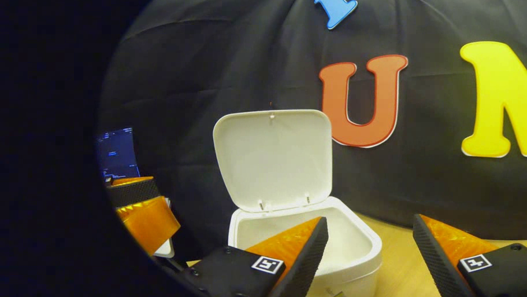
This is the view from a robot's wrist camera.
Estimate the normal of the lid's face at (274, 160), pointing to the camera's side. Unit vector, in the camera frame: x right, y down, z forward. (-0.02, 0.21, -0.98)
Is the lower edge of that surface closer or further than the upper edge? Further
